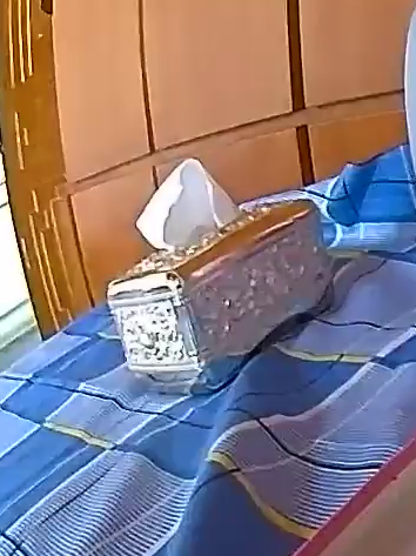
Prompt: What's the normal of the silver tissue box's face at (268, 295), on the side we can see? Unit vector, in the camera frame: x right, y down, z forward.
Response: (0.60, -0.03, -0.80)

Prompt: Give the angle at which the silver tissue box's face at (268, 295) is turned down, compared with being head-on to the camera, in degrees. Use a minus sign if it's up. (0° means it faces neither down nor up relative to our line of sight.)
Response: 0

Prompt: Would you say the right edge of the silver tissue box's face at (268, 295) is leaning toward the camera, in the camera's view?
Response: no

